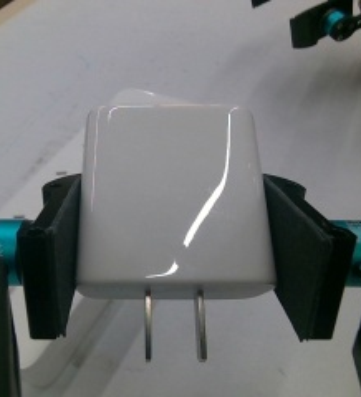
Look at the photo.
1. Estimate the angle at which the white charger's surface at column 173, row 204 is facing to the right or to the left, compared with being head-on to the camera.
4 deg right
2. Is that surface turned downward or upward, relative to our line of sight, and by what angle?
22 deg up
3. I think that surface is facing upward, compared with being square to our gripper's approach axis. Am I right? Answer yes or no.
yes
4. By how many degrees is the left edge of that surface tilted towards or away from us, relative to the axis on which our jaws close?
1 deg away
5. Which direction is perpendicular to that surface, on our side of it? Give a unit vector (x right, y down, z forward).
(0.09, -0.38, -0.92)
